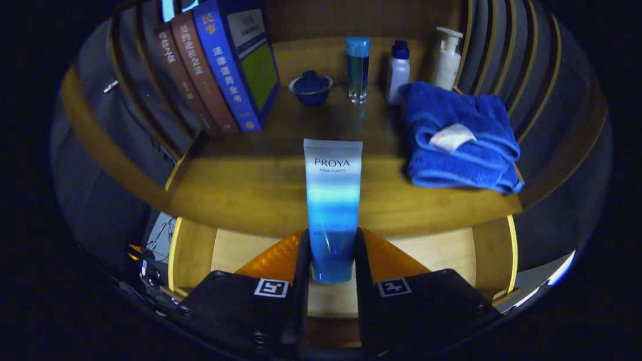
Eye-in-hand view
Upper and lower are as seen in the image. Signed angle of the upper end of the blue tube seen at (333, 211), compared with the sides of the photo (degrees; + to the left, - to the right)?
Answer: 0
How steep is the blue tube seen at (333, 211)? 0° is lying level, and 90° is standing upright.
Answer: 40 degrees
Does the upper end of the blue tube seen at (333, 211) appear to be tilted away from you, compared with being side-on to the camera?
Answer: No
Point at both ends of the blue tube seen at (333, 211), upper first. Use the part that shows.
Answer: (333, 138) and (333, 283)
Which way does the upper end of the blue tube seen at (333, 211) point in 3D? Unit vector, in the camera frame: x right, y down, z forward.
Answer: [0.00, -0.98, -0.18]
